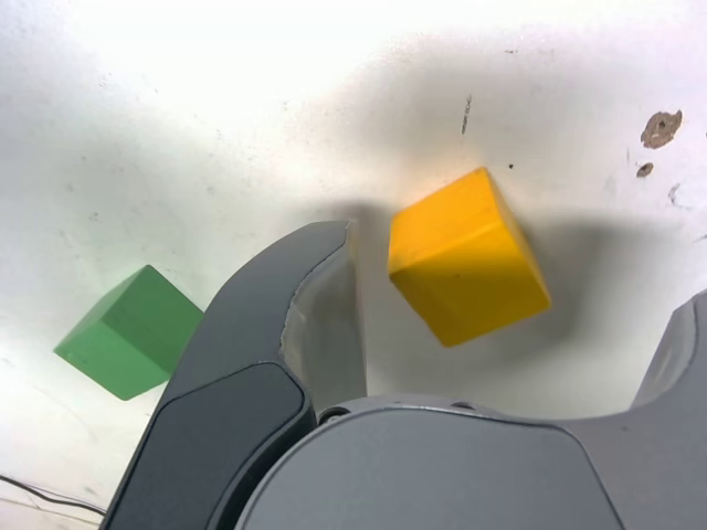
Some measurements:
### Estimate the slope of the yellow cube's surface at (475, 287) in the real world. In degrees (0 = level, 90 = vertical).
1°

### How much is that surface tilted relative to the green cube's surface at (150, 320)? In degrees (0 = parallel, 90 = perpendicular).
89°

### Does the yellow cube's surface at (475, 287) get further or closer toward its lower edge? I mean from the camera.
further

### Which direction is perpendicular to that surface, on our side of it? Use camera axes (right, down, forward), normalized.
[-0.11, 0.56, -0.82]

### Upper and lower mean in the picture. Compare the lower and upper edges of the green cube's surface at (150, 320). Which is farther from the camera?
upper

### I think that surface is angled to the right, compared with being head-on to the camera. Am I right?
yes

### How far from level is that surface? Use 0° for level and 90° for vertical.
88°

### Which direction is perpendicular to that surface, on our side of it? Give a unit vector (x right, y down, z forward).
[0.81, -0.44, -0.40]

